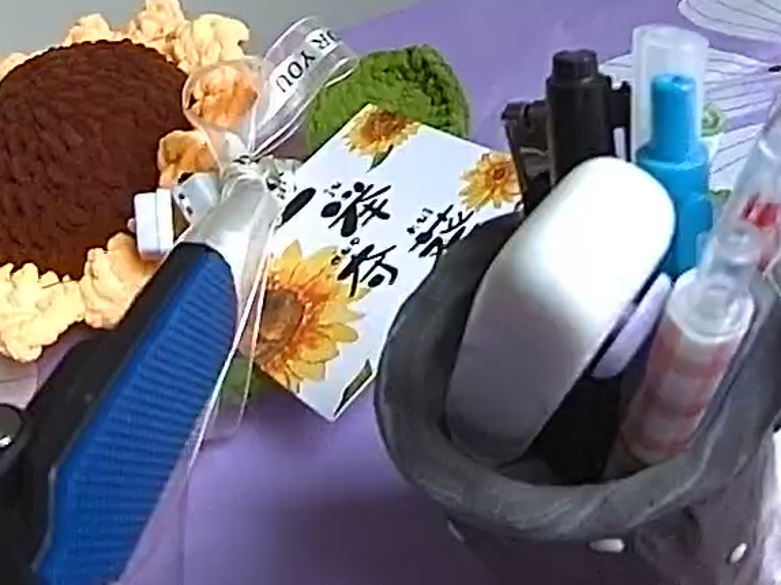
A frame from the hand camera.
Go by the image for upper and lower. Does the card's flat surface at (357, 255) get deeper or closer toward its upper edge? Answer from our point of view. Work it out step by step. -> Normal (right, down, forward): x=-0.32, y=-0.58, z=-0.75
Result: Deeper.
